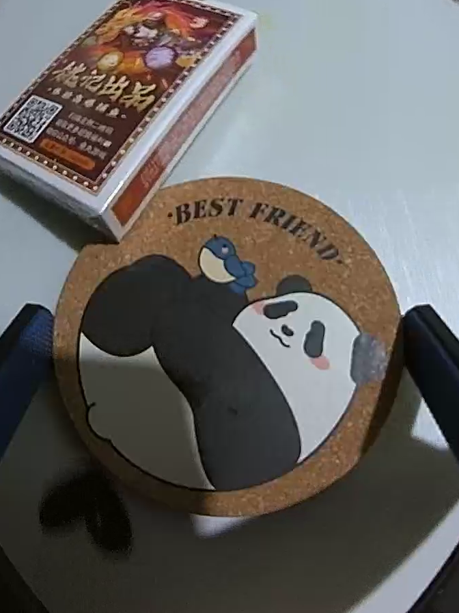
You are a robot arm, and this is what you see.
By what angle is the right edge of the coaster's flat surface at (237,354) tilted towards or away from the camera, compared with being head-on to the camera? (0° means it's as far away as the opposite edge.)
0°.

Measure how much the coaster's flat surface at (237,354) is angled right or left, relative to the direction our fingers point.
Left by 3°.

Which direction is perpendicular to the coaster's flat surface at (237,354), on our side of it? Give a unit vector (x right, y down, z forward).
(-0.02, -0.22, -0.97)

